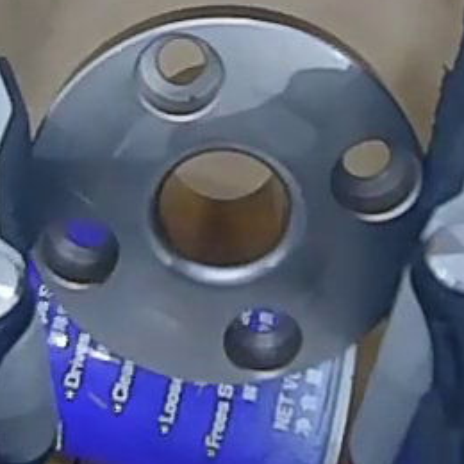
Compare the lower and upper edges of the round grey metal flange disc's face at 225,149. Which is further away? Lower.
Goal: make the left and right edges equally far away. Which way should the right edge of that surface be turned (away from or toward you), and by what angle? Turn it 4° away from me.
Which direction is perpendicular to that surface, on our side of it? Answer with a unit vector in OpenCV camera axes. (-0.05, 0.38, -0.92)
